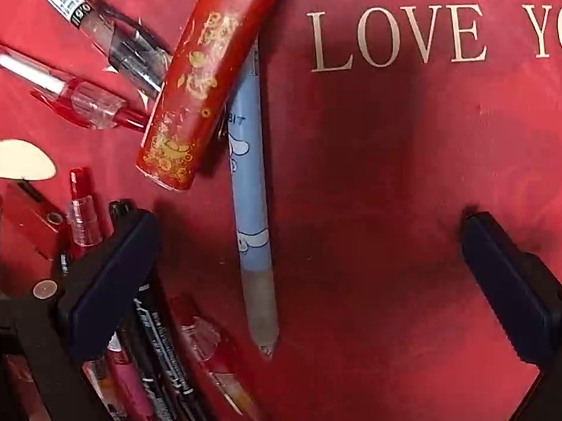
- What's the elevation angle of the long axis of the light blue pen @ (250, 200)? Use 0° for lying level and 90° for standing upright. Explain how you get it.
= Ends: upper (244, 41); lower (265, 357)
Axis, lower to upper (right, down, forward): x=-0.03, y=-0.92, z=-0.40
Up: x=-0.13, y=0.36, z=-0.92
Result: 2 degrees
